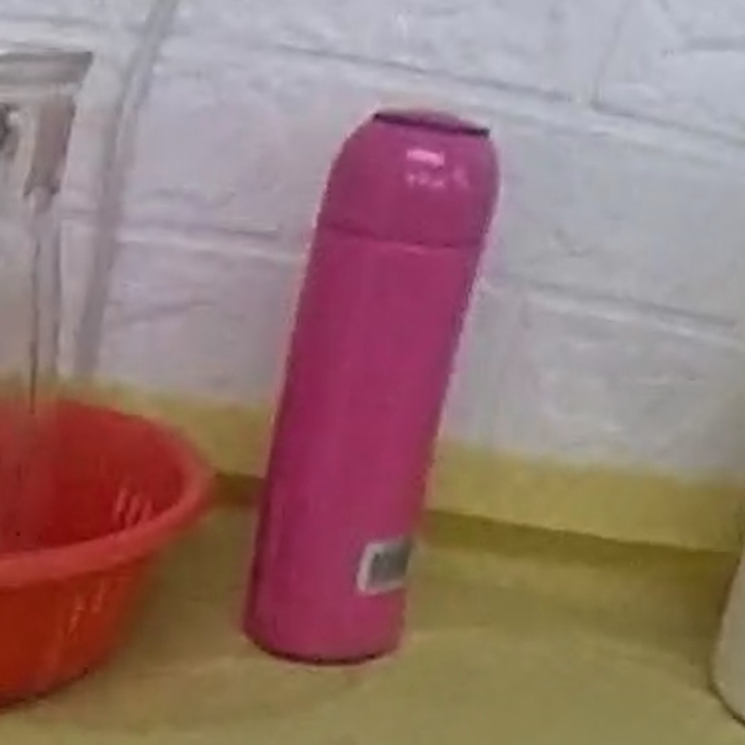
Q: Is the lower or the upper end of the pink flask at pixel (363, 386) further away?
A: the lower end
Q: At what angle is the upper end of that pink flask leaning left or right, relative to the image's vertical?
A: right by 12°
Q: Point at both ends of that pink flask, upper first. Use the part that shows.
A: (433, 111) and (314, 666)
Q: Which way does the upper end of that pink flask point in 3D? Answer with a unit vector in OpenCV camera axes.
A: x=0.17, y=-0.97, z=-0.19
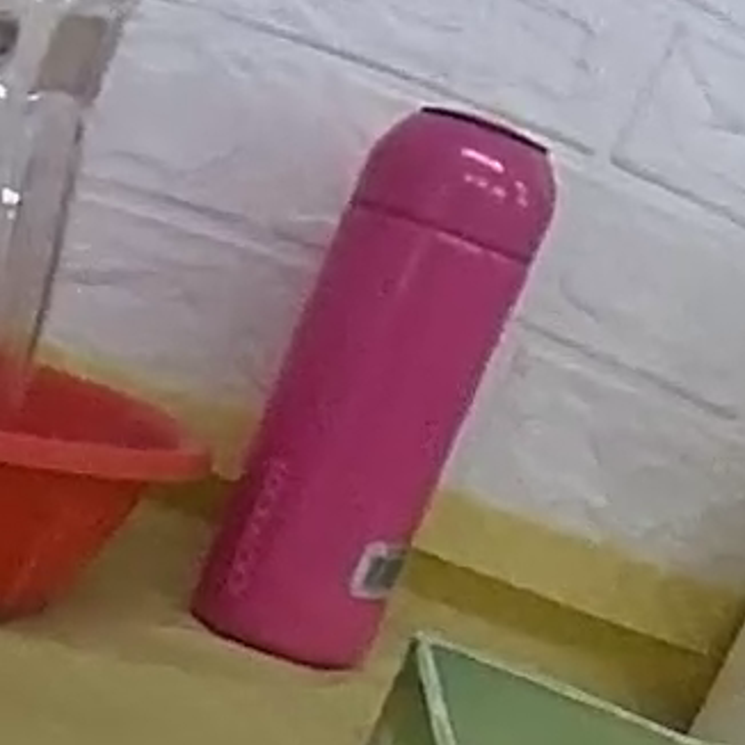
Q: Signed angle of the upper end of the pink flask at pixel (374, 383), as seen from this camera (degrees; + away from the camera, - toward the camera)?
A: -4
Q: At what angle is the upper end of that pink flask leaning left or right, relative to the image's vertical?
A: right by 22°
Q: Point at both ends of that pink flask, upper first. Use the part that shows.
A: (485, 120) and (270, 653)
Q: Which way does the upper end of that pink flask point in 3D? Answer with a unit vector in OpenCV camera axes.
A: x=0.34, y=-0.94, z=-0.06
